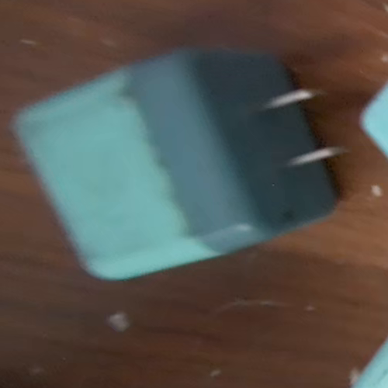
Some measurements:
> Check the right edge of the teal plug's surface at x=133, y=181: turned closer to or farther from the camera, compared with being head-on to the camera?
closer to the camera
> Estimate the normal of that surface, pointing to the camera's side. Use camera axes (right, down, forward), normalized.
x=-0.75, y=0.21, z=-0.63
